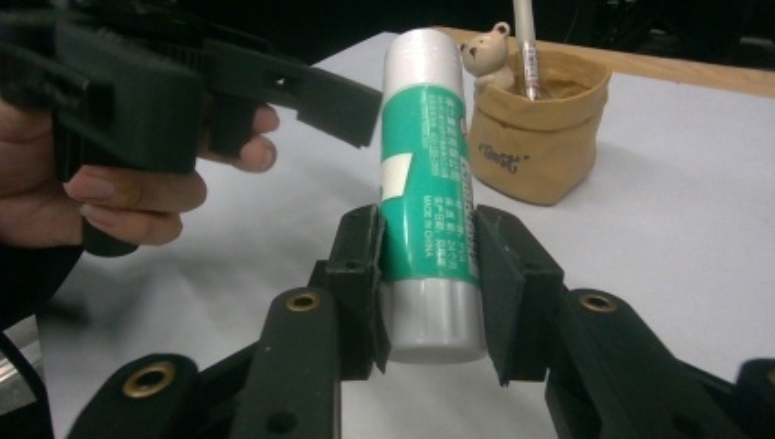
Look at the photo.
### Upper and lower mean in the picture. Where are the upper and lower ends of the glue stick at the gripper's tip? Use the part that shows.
(423, 29) and (428, 363)

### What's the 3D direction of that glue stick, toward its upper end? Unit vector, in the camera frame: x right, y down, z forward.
x=0.03, y=-0.91, z=0.41

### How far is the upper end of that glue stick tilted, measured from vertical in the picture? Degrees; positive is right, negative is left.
-1

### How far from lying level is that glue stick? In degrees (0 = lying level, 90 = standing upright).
24 deg.

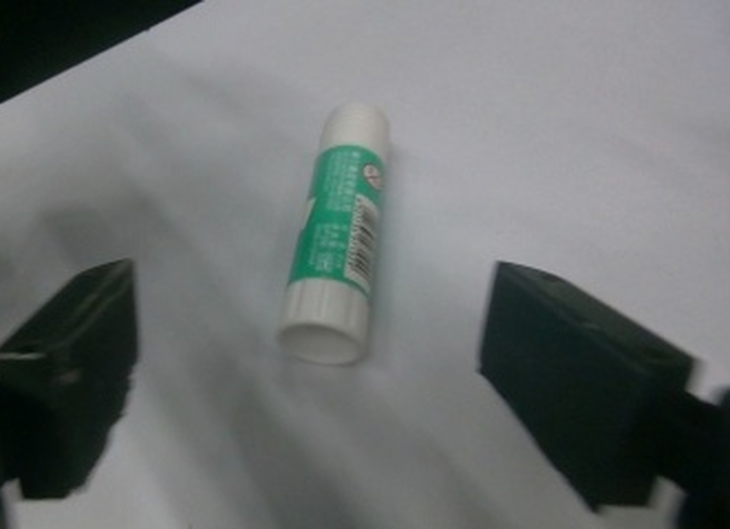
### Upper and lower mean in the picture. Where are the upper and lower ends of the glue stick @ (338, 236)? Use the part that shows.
(359, 104) and (318, 363)

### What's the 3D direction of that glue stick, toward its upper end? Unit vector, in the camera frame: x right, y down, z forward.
x=0.09, y=-0.81, z=0.58

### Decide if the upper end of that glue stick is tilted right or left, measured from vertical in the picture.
Right.

